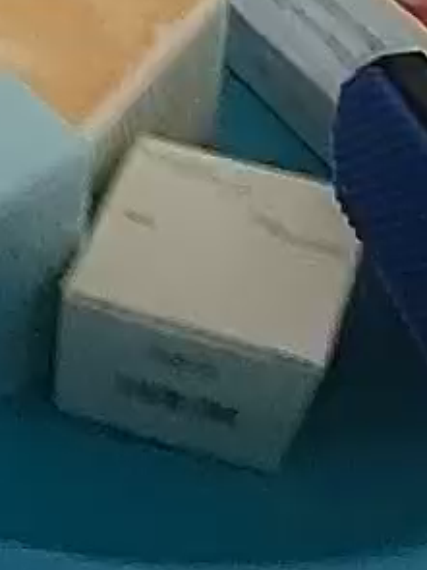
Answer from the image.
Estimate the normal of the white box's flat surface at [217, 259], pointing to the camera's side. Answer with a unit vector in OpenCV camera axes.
x=0.10, y=-0.49, z=-0.86
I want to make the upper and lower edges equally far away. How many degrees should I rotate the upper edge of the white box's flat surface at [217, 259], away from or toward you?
Turn it toward me by 31 degrees
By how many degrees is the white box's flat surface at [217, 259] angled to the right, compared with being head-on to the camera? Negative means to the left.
7
